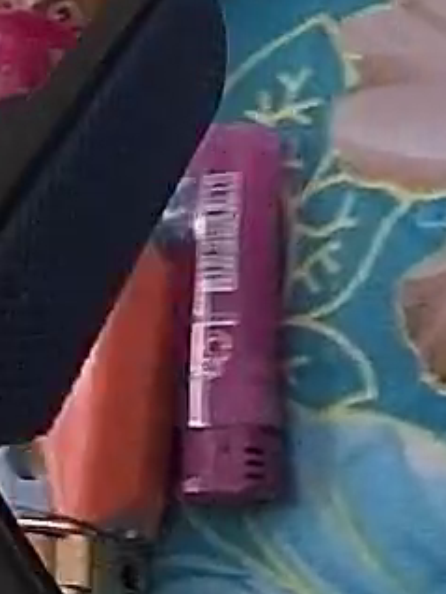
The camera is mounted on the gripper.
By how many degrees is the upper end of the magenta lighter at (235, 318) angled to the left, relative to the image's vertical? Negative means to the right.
-1

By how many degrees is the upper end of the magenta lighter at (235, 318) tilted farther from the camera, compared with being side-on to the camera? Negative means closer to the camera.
19

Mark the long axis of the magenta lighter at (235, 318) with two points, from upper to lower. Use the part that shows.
(243, 122) and (237, 512)

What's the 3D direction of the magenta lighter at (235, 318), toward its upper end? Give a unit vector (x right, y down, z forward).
(0.07, -0.94, 0.34)

